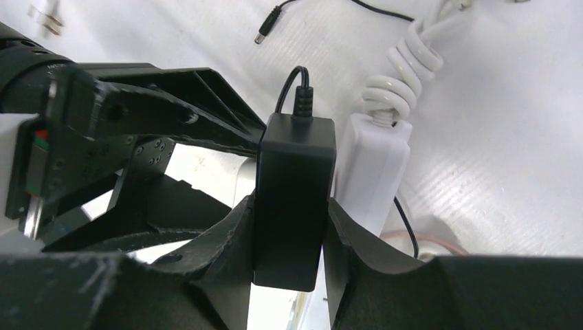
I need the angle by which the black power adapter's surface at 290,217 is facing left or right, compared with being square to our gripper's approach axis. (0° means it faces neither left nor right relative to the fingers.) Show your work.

Normal (right, down, forward): [-0.06, 0.32, -0.95]
Fingers: [0.00, -0.78, 0.63]
Result: Left by 4 deg

